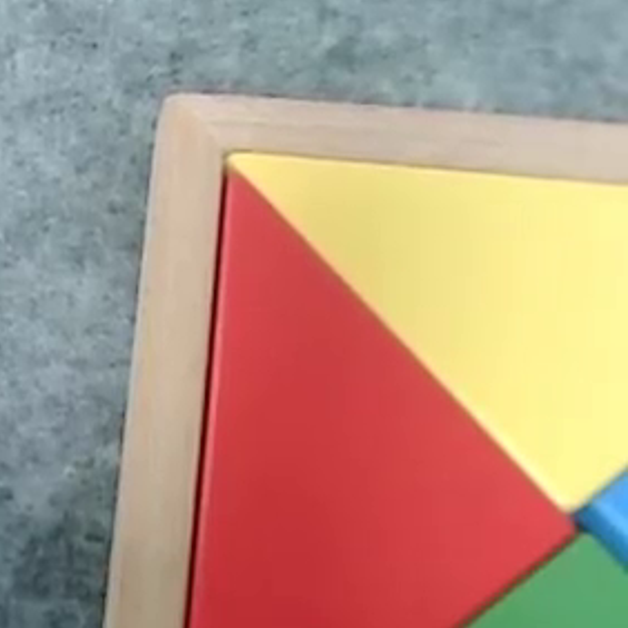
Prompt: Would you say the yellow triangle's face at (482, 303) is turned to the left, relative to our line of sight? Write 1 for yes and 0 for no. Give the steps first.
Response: Normal (right, down, forward): [0.23, -0.29, -0.93]
Result: 0

